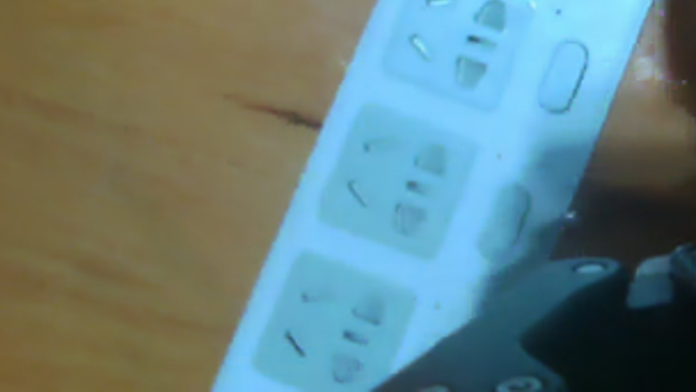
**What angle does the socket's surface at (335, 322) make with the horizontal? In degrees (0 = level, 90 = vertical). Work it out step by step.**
Normal (right, down, forward): (-0.27, 0.12, -0.95)
Up: (-0.24, 0.14, -0.96)
Result: 2°

